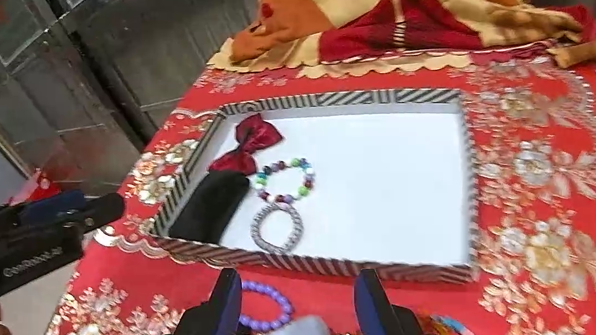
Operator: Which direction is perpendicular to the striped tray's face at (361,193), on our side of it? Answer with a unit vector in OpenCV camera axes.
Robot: (-0.29, -0.67, -0.68)
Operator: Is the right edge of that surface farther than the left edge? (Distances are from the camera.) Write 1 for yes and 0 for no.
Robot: 0
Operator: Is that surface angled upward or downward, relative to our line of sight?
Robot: upward
